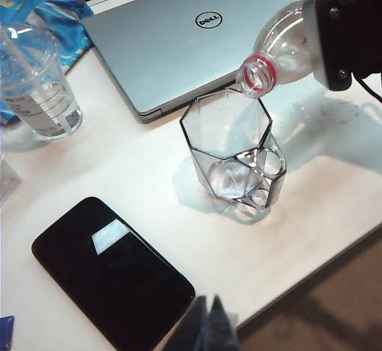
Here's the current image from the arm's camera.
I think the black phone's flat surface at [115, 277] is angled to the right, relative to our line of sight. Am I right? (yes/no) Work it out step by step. Normal (right, down, forward): x=-0.14, y=-0.50, z=-0.86
Result: No
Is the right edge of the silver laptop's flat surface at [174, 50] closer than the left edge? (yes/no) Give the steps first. Normal (right, down, forward): x=-0.15, y=-0.51, z=-0.85
Result: Yes
